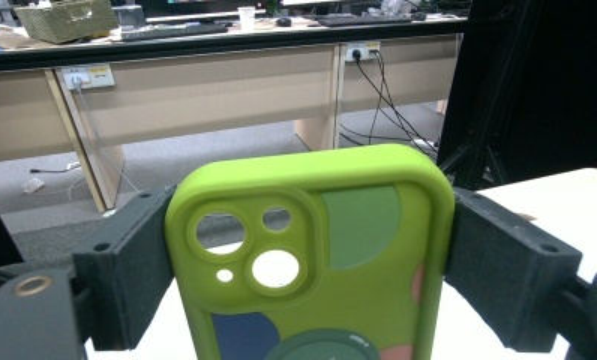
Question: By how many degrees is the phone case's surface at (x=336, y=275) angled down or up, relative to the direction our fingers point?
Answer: 4 degrees down.

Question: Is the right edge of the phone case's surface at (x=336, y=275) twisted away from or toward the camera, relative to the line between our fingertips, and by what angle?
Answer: 3 degrees away.

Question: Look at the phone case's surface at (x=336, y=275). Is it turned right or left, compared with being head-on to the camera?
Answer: Right.

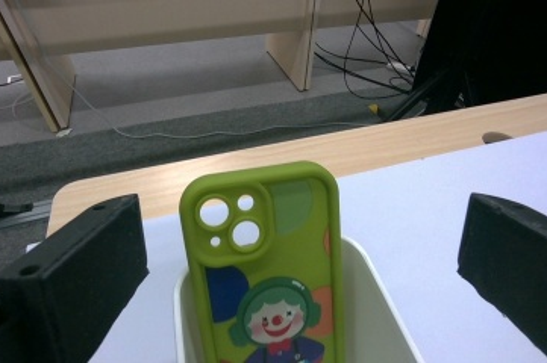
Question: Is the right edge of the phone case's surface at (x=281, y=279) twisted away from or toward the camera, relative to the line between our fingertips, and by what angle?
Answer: 15 degrees away.

